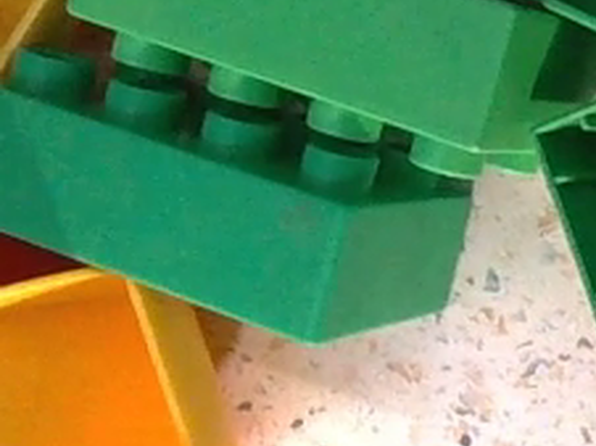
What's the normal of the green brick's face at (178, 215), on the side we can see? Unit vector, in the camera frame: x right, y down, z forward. (-0.61, 0.03, -0.79)
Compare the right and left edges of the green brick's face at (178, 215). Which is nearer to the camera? right
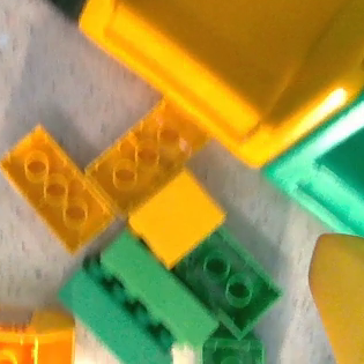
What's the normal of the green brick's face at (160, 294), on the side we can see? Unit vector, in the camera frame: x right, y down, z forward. (0.13, 0.06, -0.99)
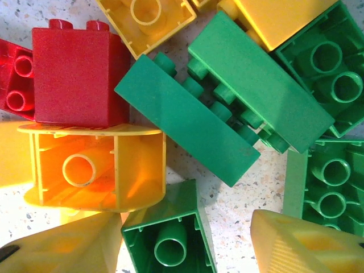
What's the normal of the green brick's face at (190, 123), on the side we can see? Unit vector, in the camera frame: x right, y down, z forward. (-0.02, 0.11, -0.99)
